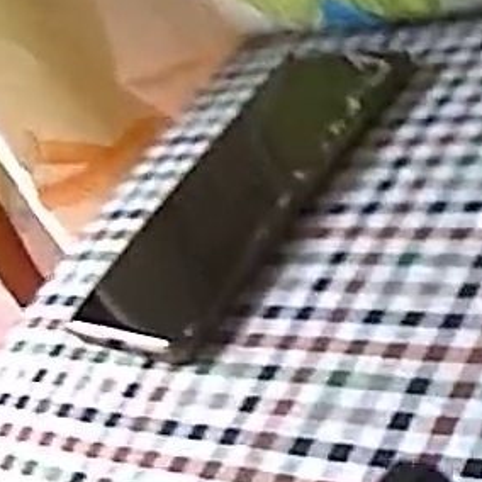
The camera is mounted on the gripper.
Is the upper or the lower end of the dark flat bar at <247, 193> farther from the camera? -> Upper.
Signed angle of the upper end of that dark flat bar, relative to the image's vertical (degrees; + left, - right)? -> -39
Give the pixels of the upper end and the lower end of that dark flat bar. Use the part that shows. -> <389, 27> and <116, 367>
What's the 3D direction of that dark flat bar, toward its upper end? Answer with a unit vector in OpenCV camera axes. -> x=0.57, y=-0.70, z=0.43
